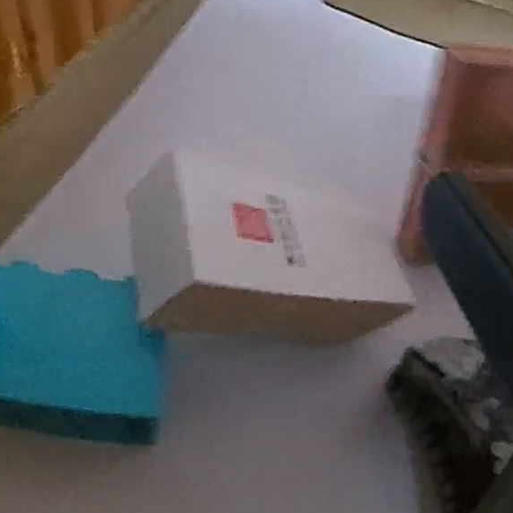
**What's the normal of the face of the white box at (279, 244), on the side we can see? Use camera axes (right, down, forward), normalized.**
[0.52, -0.53, -0.67]

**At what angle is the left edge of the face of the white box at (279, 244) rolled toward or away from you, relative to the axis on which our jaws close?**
toward by 27 deg

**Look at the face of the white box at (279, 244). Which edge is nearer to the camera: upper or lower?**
lower

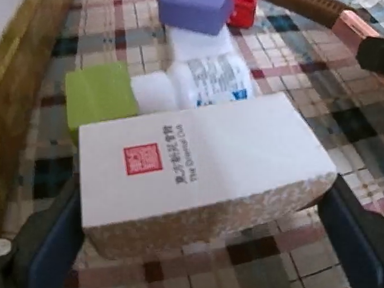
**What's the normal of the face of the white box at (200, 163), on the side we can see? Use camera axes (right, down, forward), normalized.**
[0.00, -0.62, -0.79]

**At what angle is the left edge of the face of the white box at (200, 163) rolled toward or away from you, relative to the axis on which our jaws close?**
toward by 1 deg

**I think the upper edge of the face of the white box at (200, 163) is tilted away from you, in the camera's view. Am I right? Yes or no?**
yes

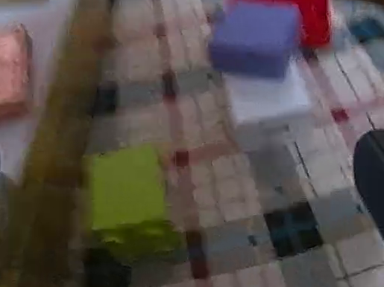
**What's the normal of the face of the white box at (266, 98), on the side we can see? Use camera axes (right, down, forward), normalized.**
[-0.21, -0.56, -0.80]

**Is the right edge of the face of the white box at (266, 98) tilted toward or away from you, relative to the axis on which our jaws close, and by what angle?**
toward by 15 deg

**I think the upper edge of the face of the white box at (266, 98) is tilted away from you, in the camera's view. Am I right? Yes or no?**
yes

